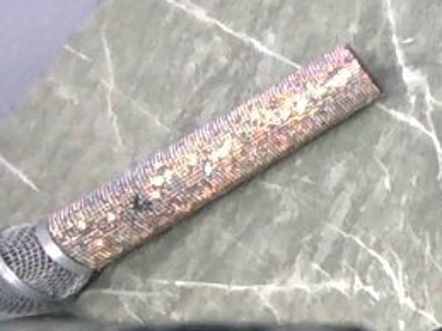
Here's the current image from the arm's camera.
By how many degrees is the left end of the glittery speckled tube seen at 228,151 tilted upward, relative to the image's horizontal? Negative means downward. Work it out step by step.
Ends: left 63,253; right 362,67
Result: -32
